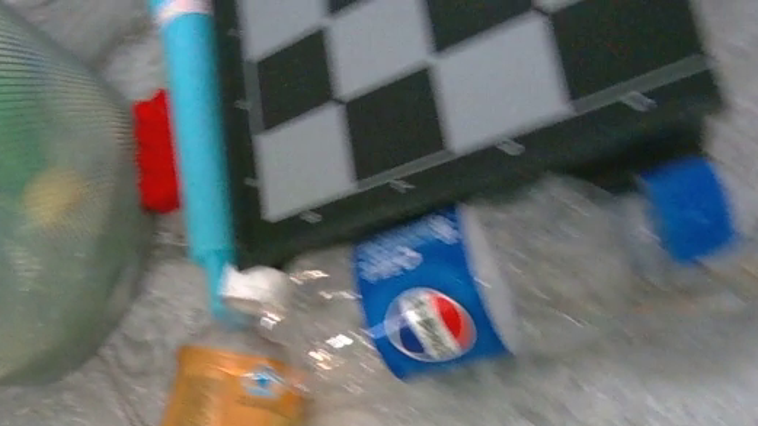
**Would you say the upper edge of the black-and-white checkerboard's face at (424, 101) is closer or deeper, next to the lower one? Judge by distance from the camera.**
Deeper

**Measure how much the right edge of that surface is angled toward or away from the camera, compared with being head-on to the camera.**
21 degrees toward the camera

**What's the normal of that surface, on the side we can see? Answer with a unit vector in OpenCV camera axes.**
x=-0.36, y=-0.34, z=-0.87

